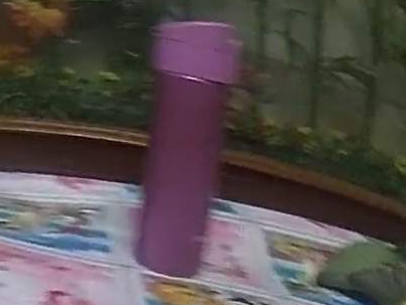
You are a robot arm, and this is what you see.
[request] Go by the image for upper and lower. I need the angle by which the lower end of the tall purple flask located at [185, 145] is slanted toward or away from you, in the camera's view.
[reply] 10° away.
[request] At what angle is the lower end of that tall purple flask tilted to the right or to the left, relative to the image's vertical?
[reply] 7° left.
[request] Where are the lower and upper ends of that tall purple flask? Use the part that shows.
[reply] [165, 274] and [197, 17]
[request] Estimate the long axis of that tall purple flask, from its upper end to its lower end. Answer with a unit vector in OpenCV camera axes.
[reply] x=-0.19, y=0.97, z=0.17
